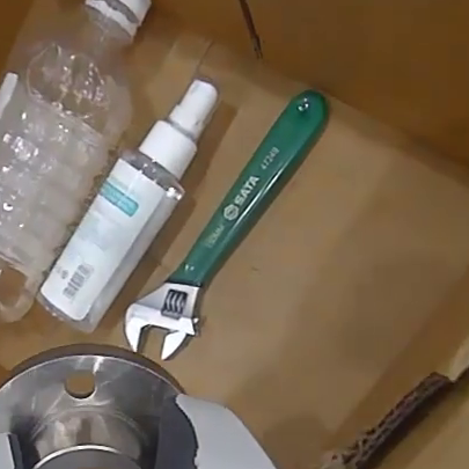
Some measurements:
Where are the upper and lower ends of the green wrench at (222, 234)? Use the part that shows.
(320, 94) and (138, 353)

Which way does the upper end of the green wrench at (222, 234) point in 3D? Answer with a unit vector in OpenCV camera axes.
(0.58, -0.81, -0.01)

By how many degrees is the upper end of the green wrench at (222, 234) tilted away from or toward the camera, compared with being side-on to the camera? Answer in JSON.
{"direction": "toward", "degrees": 1}

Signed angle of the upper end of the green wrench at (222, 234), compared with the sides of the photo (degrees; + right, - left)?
35

